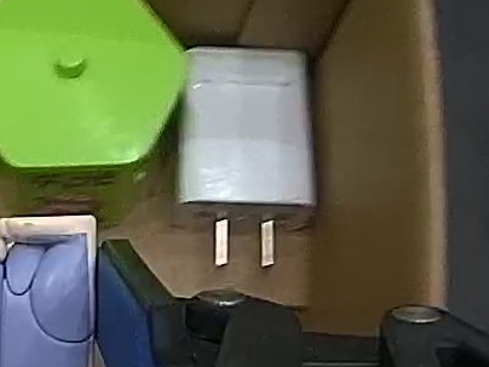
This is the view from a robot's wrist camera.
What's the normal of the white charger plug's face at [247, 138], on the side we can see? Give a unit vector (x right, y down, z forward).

x=0.22, y=-0.30, z=-0.93

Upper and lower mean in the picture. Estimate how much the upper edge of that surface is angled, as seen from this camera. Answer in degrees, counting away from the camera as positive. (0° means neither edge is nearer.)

21

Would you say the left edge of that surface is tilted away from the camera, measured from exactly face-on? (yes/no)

No

